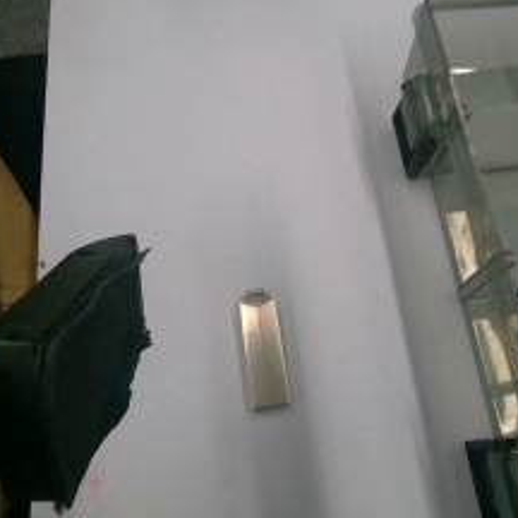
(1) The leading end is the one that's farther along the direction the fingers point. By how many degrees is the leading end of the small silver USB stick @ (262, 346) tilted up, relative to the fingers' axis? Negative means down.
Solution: 52
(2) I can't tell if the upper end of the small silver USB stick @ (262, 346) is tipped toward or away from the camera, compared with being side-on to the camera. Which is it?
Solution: away from the camera
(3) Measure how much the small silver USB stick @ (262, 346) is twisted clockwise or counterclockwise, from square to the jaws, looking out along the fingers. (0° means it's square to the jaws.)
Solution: counterclockwise by 8 degrees
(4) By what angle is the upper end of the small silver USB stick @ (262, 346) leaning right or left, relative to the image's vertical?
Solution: left by 5 degrees
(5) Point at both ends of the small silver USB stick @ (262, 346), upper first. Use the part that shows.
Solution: (257, 289) and (268, 406)
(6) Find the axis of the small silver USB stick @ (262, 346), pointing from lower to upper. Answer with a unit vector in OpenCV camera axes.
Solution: (-0.09, -0.95, 0.30)
